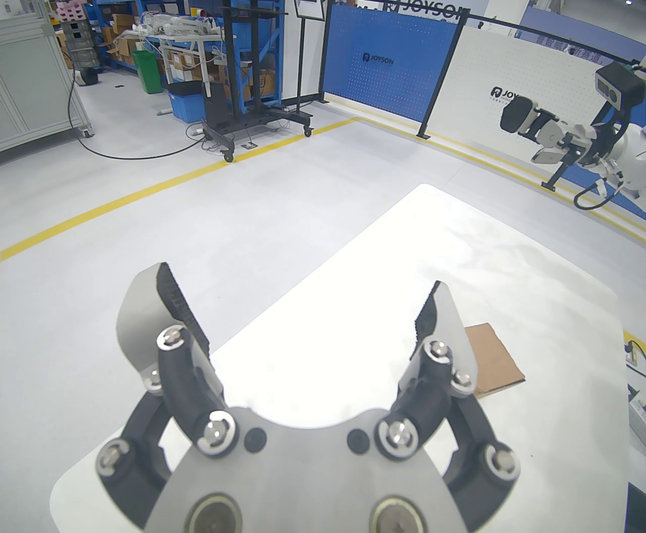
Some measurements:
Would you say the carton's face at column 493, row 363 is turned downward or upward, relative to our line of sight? Upward
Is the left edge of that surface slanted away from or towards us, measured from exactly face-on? Towards us
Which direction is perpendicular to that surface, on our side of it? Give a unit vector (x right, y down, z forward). [0.08, -0.62, -0.78]
